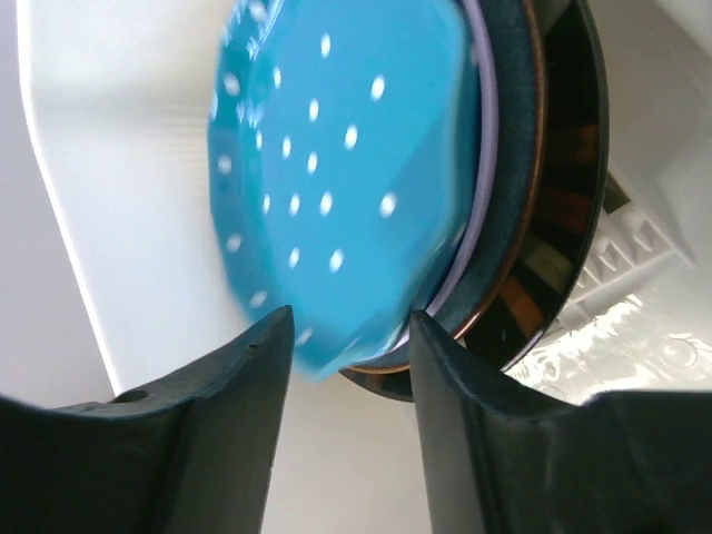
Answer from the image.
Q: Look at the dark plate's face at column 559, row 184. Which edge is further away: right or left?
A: the left edge
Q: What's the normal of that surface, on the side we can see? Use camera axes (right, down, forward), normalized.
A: (-0.74, 0.20, -0.64)
